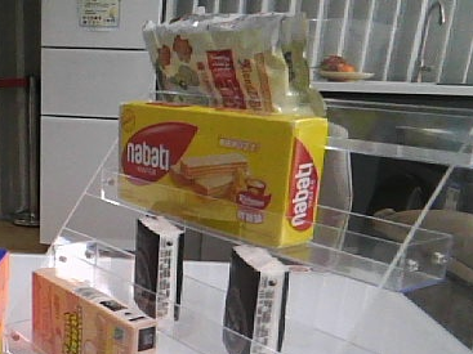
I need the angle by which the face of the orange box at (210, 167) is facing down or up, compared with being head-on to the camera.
5° down.
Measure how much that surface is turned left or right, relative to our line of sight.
45° left.
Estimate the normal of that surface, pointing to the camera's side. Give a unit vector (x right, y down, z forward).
[-0.68, 0.07, -0.73]
